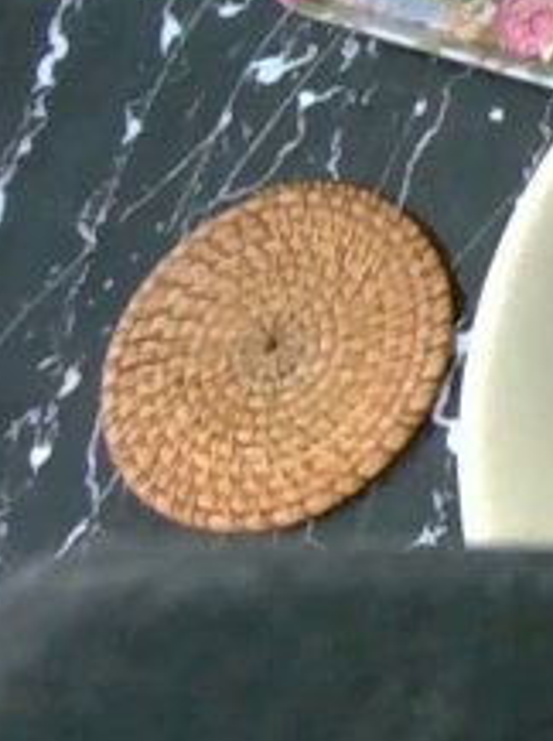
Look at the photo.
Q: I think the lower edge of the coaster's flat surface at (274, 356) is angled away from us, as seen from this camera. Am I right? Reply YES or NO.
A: NO
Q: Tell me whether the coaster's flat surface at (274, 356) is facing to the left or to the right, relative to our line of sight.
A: left
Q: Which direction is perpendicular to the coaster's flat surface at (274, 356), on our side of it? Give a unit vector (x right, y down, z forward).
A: x=-0.63, y=-0.18, z=-0.75
